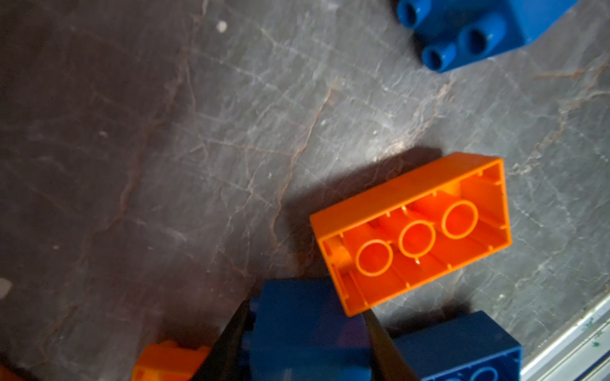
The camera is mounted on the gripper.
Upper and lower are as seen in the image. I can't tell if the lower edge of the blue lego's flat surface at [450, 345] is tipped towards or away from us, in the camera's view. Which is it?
towards

